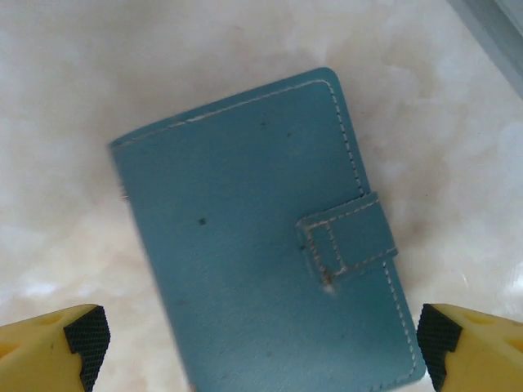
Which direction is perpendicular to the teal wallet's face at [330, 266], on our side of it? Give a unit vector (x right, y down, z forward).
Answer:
(0.04, 0.06, -1.00)
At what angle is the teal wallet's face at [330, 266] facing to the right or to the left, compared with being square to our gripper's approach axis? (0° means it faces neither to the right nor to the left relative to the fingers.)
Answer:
2° to the right
